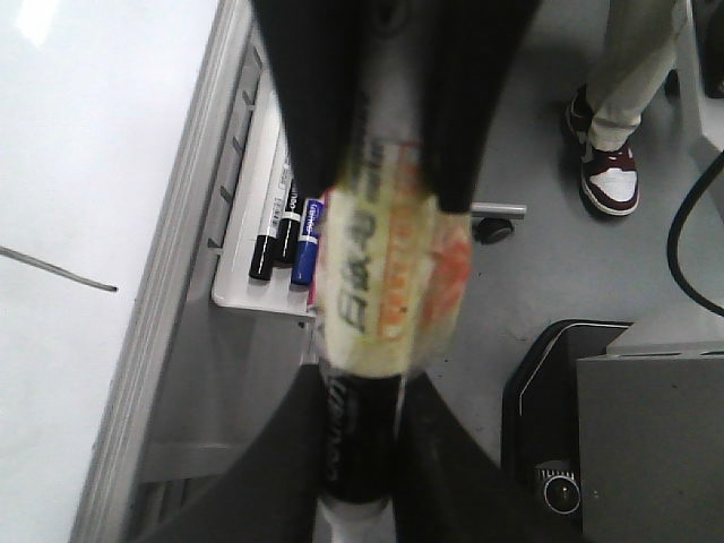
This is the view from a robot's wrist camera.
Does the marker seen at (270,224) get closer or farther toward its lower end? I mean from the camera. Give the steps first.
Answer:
Ends: lower (258,279); upper (281,169)
Axis, upper to lower (right, down, forward): [-0.14, 0.95, -0.26]
Result: Closer
